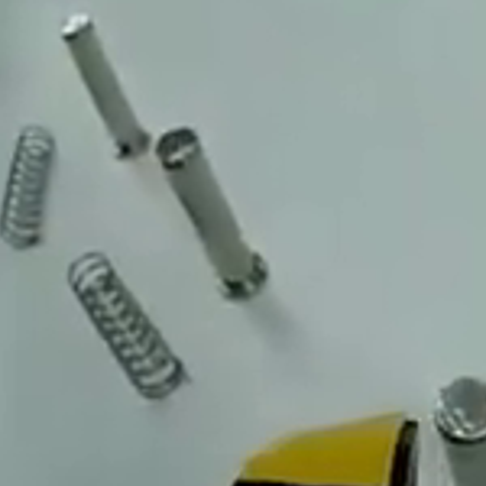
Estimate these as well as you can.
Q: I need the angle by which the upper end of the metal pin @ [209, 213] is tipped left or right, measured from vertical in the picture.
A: 27 degrees left
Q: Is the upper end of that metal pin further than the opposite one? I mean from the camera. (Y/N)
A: N
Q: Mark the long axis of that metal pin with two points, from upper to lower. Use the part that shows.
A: [169, 131] and [253, 293]
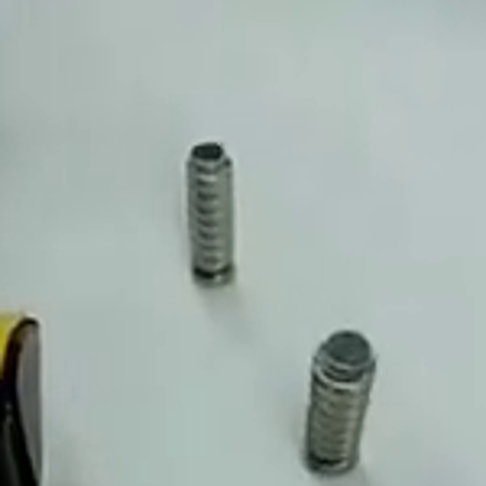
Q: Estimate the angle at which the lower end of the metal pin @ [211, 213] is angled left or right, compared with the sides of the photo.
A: 1 degree right
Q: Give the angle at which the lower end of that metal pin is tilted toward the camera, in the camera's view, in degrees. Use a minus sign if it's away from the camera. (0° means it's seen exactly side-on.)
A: -42
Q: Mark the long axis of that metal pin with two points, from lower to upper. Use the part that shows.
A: [213, 283] and [210, 144]
